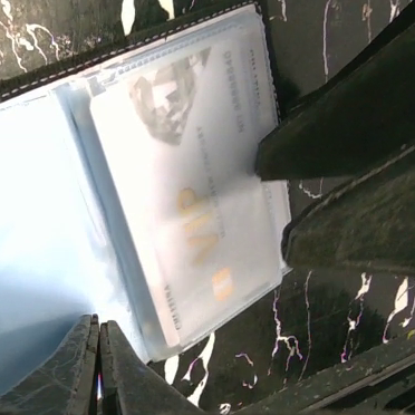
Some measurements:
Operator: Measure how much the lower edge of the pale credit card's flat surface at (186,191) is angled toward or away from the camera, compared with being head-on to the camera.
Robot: away by 8 deg
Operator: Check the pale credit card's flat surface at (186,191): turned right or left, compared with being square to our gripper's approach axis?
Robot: right
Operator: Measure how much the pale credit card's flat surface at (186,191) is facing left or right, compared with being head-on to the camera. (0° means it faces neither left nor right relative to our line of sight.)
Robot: right by 40 deg
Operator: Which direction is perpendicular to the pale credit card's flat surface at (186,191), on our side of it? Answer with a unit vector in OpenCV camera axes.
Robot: (0.67, 0.14, -0.73)
